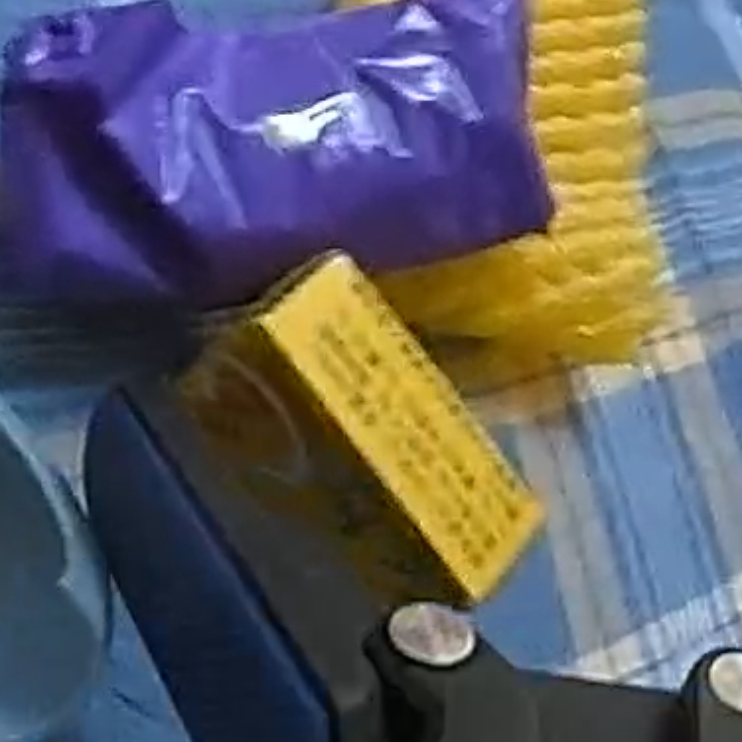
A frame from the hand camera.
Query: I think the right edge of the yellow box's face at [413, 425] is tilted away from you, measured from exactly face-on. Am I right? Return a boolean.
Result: True
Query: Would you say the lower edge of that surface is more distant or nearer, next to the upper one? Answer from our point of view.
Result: Nearer.
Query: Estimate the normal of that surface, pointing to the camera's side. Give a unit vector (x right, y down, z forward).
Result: (0.55, -0.39, -0.74)
